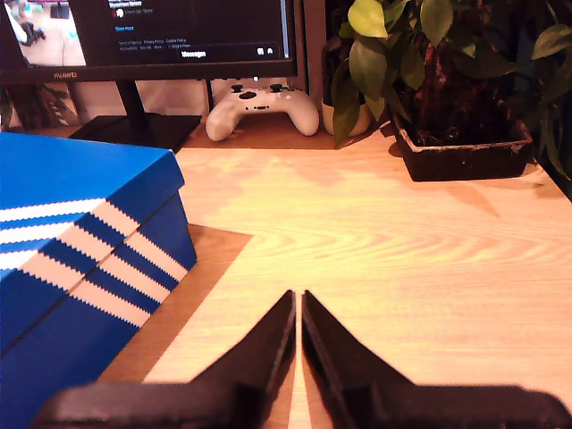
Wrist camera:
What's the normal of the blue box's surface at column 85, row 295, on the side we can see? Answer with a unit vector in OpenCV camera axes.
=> (0.93, 0.18, -0.32)
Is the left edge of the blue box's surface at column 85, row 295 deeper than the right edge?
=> no
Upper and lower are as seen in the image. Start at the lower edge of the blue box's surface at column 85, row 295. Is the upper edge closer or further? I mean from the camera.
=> closer
